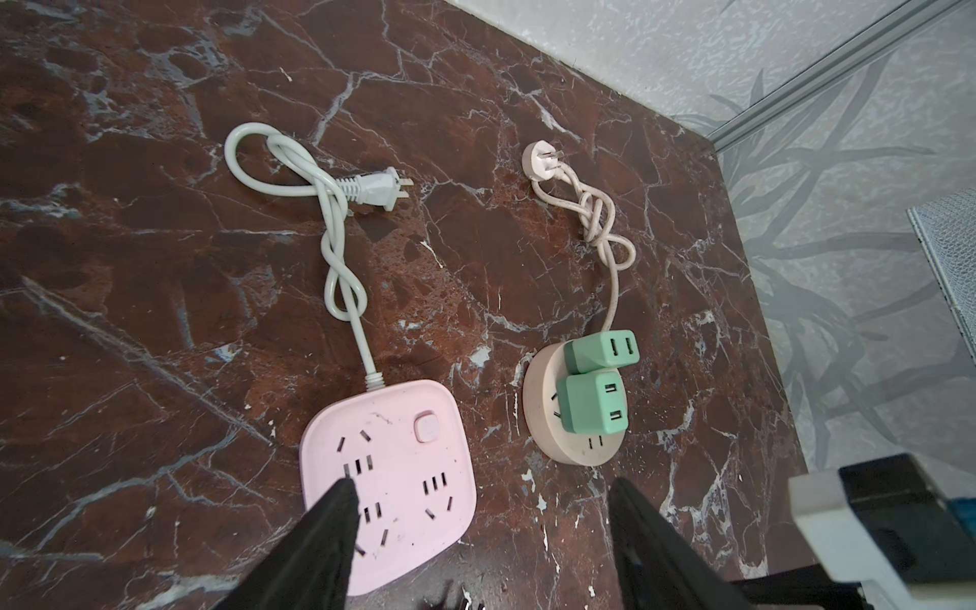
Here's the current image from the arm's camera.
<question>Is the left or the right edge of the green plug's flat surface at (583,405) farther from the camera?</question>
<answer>The left edge.</answer>
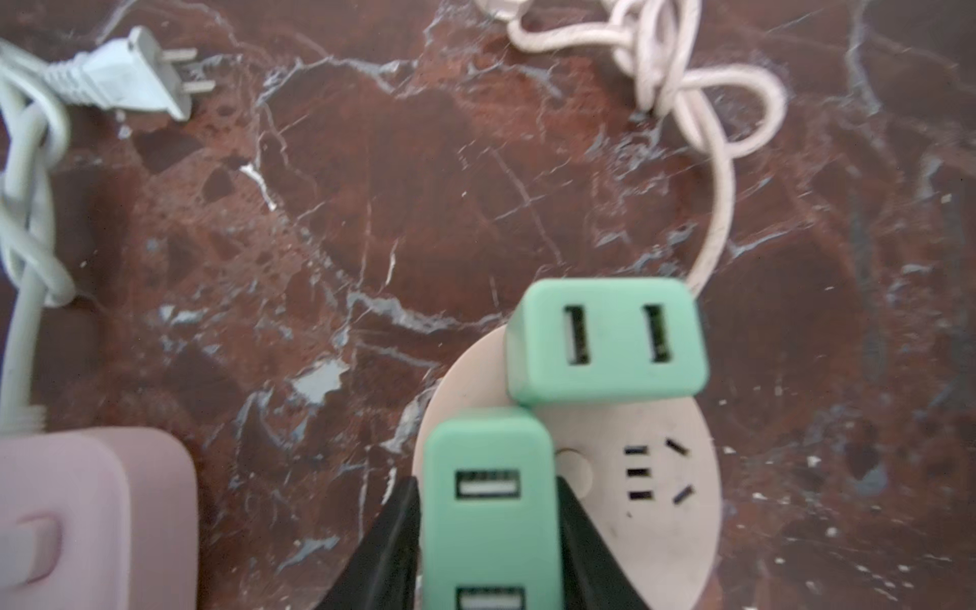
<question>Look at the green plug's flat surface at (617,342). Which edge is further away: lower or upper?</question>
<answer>The upper edge.</answer>
